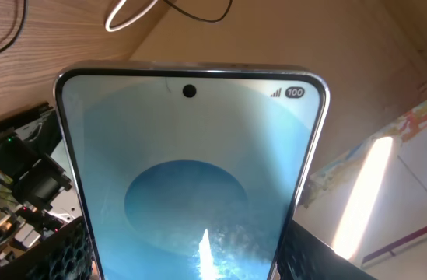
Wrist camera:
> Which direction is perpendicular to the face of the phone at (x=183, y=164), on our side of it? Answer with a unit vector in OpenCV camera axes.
(0.07, 0.44, -0.89)
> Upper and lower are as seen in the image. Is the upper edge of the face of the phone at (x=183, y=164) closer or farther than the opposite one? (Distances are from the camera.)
Closer
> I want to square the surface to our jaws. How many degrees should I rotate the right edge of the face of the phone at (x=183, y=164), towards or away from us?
Turn it away from us by 1°
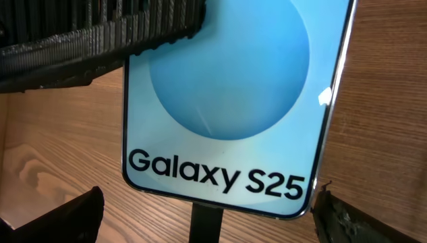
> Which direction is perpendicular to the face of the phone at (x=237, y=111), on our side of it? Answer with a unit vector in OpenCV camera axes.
(-0.16, 0.11, -0.98)
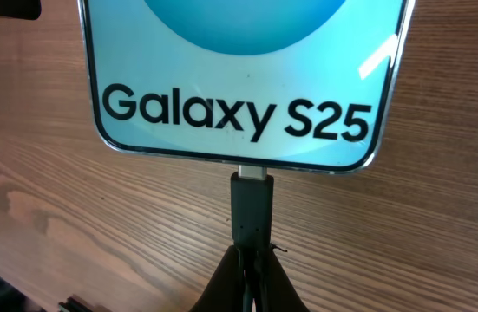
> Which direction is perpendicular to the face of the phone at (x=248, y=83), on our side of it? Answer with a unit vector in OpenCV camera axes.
(-0.15, 0.30, -0.94)
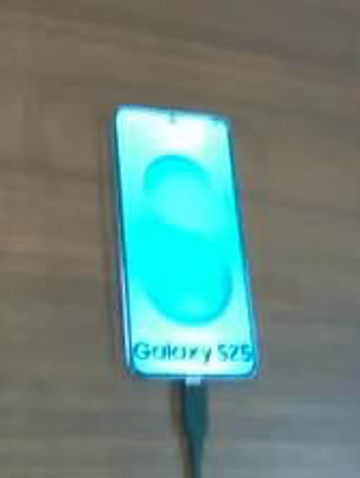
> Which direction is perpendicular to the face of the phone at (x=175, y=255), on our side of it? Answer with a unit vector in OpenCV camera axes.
(0.42, -0.34, -0.84)
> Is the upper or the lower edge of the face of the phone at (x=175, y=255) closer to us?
Lower
